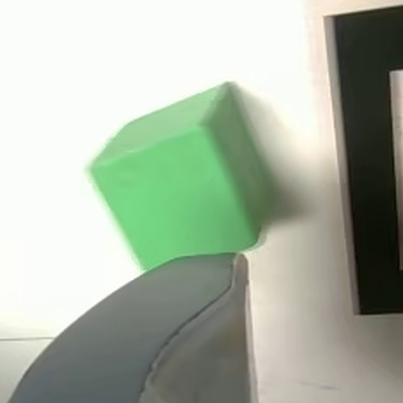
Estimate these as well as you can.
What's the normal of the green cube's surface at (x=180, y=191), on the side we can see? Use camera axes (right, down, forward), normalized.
[-0.19, 0.41, -0.89]
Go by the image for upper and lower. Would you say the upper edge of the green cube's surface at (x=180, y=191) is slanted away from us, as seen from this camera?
No.
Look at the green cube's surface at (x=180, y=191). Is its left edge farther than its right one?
Yes.
